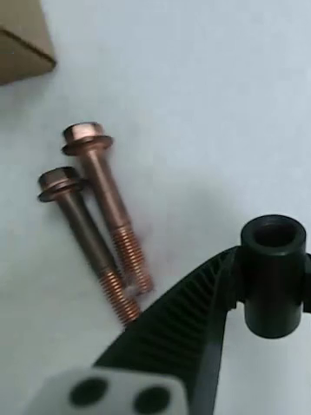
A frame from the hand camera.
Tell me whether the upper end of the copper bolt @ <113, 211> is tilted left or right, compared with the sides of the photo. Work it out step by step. Ends: upper <78, 123>; lower <145, 293>
Result: left
